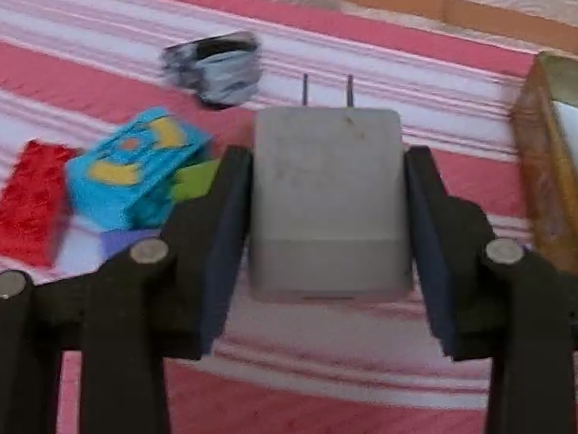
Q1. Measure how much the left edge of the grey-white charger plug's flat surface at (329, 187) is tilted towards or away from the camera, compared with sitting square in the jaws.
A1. Towards by 1 degree

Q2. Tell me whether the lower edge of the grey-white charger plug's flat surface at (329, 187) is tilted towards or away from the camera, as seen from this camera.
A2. Towards

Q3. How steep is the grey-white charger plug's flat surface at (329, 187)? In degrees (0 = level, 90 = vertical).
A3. 24 degrees

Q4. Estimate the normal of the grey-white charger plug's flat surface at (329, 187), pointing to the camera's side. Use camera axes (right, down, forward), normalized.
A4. (-0.04, -0.30, -0.95)

